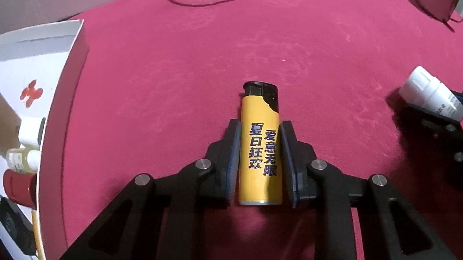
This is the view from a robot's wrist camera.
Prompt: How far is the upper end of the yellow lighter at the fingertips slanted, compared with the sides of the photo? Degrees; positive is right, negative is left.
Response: 0

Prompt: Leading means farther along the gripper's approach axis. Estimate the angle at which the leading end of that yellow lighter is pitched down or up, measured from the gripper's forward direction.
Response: Up by 39 degrees.

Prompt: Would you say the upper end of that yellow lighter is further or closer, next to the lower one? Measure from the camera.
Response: Further.

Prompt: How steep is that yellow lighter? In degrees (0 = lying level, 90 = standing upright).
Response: 4 degrees.

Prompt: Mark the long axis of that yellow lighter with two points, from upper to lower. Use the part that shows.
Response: (259, 81) and (258, 205)

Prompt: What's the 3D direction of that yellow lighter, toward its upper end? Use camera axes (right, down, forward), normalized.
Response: x=0.07, y=-0.93, z=0.35

